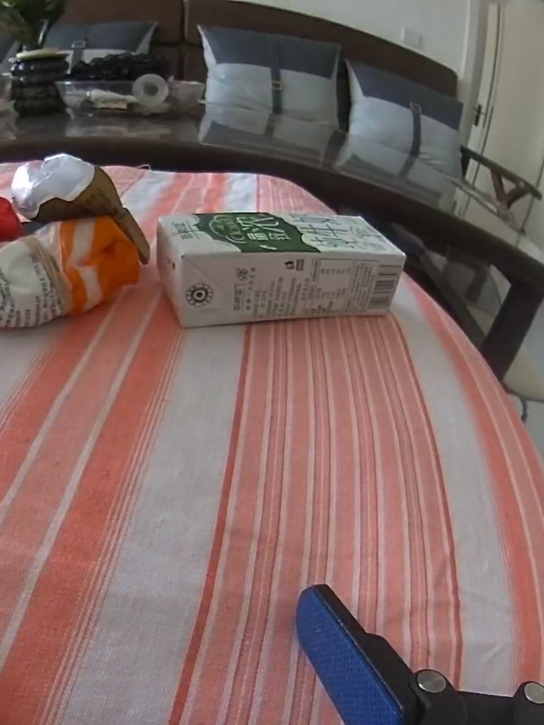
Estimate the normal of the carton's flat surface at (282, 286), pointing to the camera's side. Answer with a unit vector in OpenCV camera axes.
(0.37, 0.61, -0.70)

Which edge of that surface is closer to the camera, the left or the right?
Left

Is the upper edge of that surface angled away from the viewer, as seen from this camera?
No

